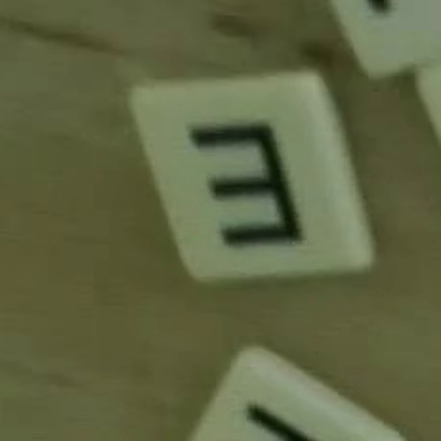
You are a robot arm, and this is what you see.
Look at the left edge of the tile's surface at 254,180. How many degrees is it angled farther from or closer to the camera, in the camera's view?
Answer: farther by 24 degrees
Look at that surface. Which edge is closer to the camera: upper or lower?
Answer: upper
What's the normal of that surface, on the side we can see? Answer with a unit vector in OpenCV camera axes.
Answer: x=-0.42, y=0.20, z=-0.89
